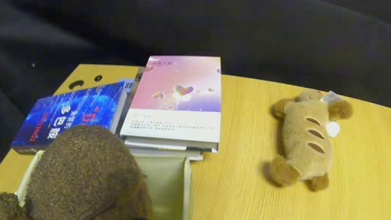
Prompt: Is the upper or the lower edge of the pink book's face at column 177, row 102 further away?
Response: Upper

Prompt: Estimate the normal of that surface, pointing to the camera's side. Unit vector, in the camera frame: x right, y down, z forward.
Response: (-0.05, -0.73, -0.69)

